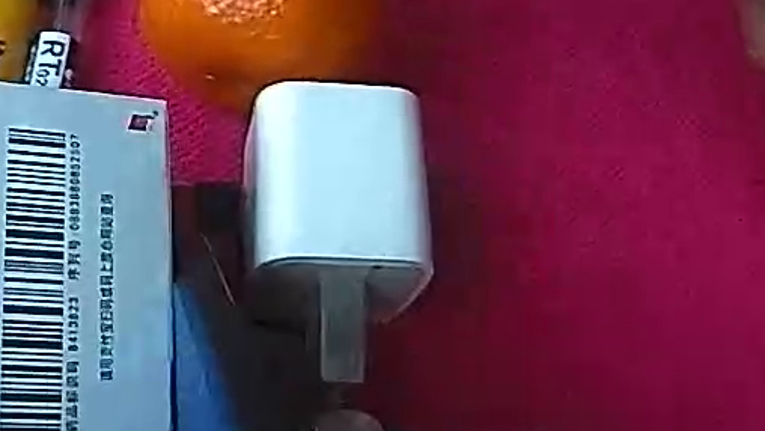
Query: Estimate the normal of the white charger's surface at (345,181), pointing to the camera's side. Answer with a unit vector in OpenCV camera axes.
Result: (0.26, -0.39, -0.88)
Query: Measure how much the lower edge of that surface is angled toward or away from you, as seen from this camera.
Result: toward by 26°
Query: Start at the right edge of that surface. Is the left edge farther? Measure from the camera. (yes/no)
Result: no
